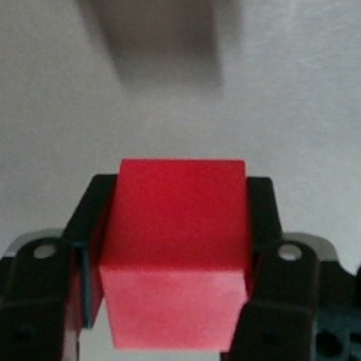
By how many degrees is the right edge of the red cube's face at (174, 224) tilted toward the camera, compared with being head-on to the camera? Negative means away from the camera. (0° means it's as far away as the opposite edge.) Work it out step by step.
Normal (right, down, forward): [-0.05, -0.68, -0.73]
Result: 4
